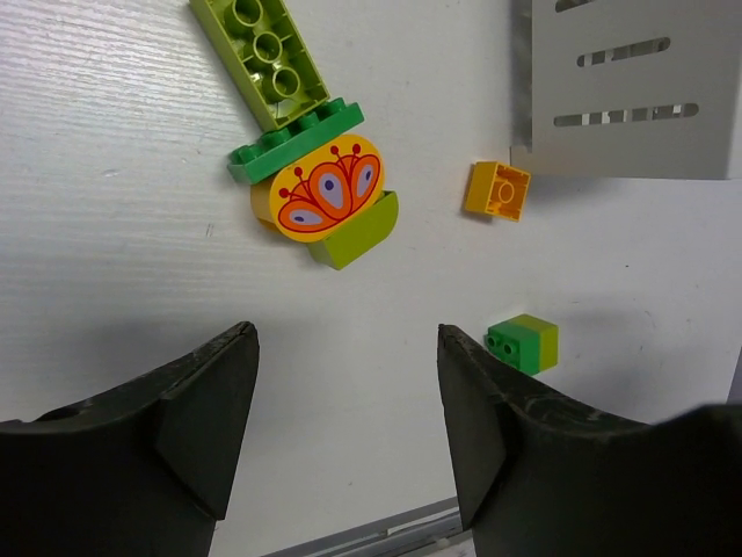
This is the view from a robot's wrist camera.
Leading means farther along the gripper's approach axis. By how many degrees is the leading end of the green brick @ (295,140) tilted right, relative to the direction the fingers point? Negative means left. 53
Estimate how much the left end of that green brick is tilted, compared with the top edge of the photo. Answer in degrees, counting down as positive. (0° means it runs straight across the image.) 30
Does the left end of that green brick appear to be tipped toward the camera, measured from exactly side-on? yes
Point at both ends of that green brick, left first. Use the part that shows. (232,176) and (358,104)
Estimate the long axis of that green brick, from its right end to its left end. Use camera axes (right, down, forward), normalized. [-0.79, 0.55, -0.27]
